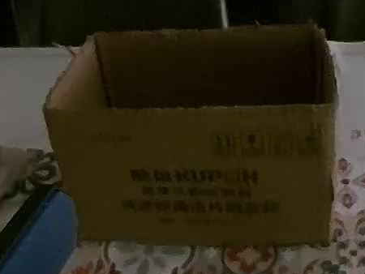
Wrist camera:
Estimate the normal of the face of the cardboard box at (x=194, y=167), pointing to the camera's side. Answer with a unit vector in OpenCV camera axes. [-0.16, 0.60, -0.79]
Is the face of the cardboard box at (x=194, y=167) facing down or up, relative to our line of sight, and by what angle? 41 deg down.
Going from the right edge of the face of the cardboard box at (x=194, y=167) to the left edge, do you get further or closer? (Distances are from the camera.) Further.
